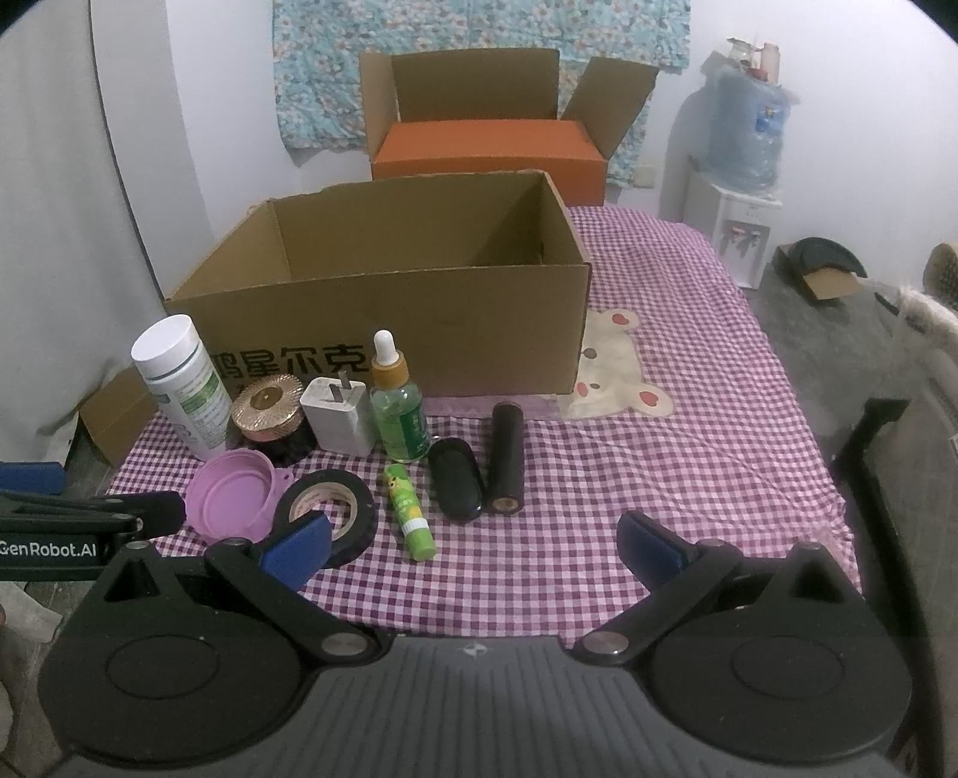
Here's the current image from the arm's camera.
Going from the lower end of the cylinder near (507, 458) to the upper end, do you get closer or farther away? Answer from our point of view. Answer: Farther away
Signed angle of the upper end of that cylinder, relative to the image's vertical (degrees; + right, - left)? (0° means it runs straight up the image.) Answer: 1
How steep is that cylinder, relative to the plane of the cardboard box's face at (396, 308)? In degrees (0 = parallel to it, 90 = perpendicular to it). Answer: 86 deg
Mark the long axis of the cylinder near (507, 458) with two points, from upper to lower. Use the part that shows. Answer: (508, 403) and (505, 514)
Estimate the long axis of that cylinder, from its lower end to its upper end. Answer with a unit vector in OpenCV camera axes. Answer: x=0.06, y=-0.70, z=0.71
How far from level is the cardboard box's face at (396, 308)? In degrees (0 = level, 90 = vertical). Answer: 90 deg
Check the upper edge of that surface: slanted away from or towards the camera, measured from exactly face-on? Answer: Towards
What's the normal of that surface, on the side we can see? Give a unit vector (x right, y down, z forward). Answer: x=0.00, y=0.69, z=-0.72
